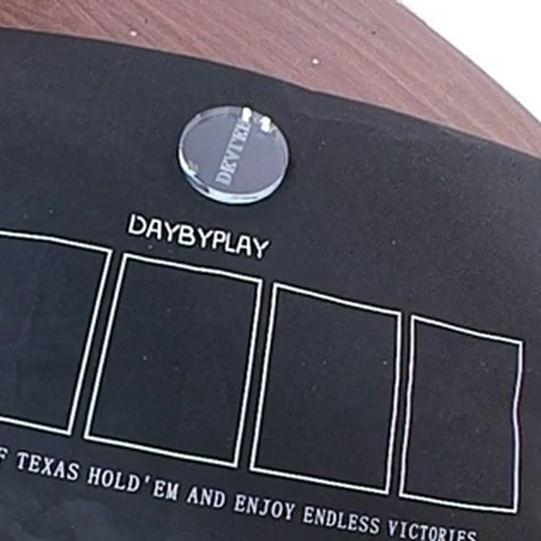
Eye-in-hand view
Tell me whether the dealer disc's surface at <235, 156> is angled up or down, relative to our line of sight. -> Up.
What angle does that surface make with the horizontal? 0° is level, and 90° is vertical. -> 7 degrees.
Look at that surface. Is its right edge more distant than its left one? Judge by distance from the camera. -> Yes.
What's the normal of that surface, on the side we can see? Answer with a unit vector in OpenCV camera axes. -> x=0.19, y=-0.36, z=-0.91
